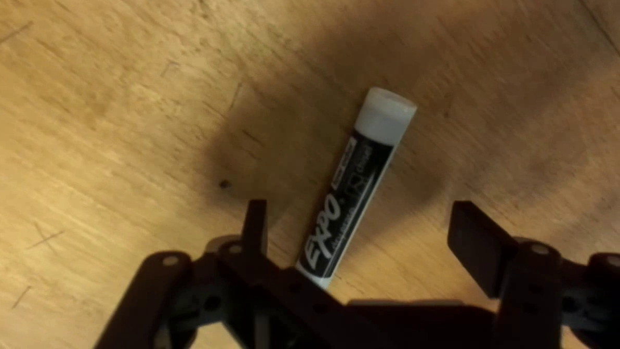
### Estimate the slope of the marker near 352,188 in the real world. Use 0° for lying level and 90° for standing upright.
0°

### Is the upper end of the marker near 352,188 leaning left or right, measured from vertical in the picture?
Right

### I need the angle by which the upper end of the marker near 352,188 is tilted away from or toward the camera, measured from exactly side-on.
25° toward

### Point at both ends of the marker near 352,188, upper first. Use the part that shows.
393,93 and 312,282

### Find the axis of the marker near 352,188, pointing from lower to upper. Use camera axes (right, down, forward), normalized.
[0.32, -0.86, -0.40]

